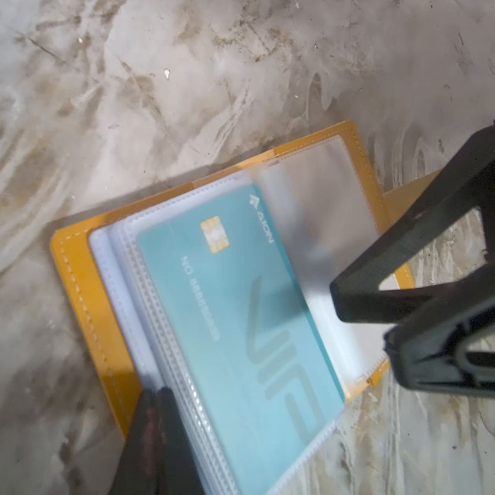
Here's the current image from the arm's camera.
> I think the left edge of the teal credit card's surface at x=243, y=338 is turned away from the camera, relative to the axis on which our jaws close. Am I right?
No
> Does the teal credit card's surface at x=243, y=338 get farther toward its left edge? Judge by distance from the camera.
No
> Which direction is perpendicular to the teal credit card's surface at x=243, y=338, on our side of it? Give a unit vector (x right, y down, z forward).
(0.64, -0.15, -0.75)
